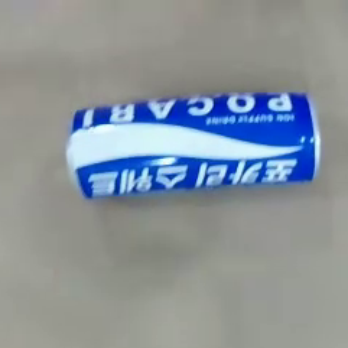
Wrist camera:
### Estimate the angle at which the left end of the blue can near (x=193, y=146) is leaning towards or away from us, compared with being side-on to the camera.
Away from us by 2°

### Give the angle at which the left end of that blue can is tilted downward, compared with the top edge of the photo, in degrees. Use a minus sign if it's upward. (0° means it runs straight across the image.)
3

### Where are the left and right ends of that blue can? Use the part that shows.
(x=67, y=156) and (x=320, y=144)

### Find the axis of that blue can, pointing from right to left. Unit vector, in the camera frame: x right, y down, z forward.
(-1.00, 0.06, 0.08)

